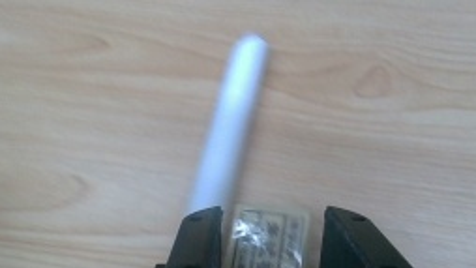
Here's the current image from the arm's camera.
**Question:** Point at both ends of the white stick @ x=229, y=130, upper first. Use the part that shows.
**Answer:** x=255, y=35 and x=205, y=217

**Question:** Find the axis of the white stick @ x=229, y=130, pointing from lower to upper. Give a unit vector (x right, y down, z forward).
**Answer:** x=0.23, y=-0.85, z=0.48

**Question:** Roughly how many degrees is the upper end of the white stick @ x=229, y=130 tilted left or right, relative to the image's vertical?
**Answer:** 15 degrees right

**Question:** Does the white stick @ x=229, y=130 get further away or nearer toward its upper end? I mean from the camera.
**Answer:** further away

